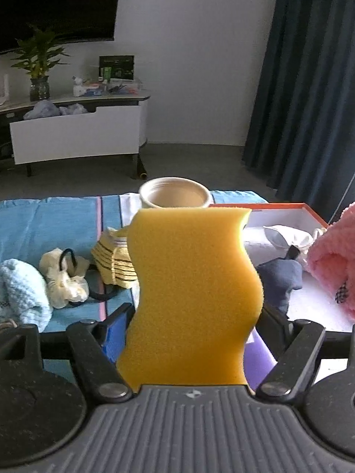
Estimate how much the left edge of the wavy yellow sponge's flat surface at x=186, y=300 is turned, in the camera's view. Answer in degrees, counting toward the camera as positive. -3
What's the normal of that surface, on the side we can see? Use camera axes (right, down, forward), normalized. [-0.08, -0.34, -0.94]
